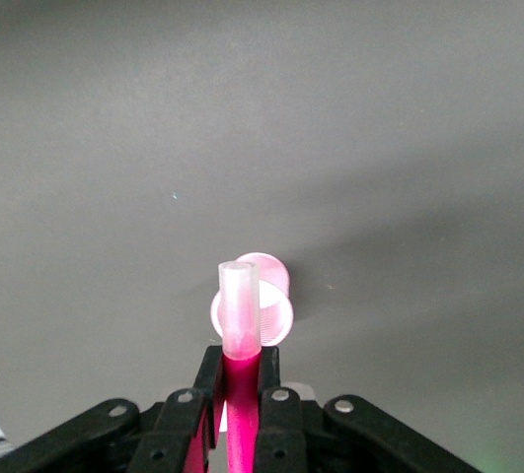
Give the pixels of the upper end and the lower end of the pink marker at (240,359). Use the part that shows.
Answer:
(237,261) and (245,472)
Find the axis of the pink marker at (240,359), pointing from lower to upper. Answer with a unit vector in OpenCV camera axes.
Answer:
x=-0.03, y=-0.99, z=-0.10
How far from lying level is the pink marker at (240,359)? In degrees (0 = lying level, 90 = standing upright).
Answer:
11°.
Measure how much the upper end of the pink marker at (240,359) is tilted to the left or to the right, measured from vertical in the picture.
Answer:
Left by 2°.
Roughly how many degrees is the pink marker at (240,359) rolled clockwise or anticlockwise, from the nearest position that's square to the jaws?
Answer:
0°.
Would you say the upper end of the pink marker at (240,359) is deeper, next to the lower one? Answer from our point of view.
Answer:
No.
